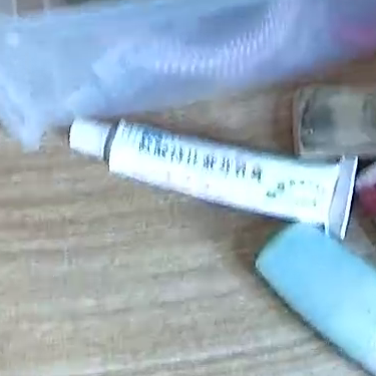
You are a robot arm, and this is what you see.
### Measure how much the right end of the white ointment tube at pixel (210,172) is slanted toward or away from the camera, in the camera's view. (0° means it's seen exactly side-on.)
1° away from the camera

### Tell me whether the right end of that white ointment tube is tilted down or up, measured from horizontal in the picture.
down

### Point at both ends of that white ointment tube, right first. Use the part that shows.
(352,205) and (70,128)

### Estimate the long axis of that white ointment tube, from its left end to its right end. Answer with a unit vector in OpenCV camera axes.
(0.96, 0.28, -0.01)

